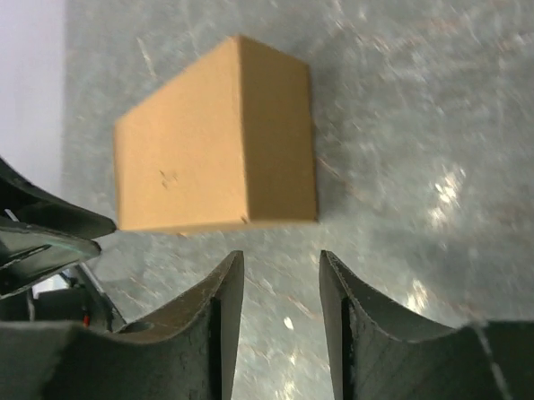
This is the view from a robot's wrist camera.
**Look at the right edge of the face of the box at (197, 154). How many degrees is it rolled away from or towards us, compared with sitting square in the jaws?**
47 degrees towards

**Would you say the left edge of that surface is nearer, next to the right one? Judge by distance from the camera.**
nope

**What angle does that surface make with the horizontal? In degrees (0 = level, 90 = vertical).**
0 degrees

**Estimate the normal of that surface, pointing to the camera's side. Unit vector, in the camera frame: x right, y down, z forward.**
[-0.76, 0.01, -0.65]

